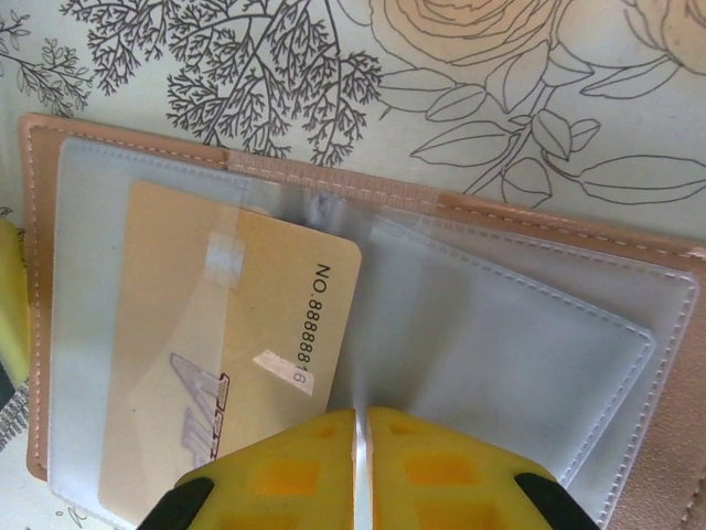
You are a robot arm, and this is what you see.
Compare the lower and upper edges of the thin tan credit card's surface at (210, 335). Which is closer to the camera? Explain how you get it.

Normal (right, down, forward): (-0.31, 0.15, -0.94)
Result: Upper

